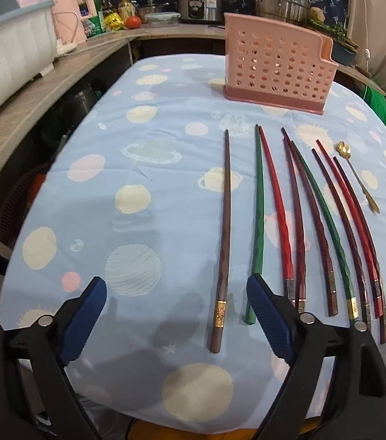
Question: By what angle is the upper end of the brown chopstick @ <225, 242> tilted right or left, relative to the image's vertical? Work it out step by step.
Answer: Ends: upper <226, 130>; lower <214, 353>
Result: 3 degrees right.

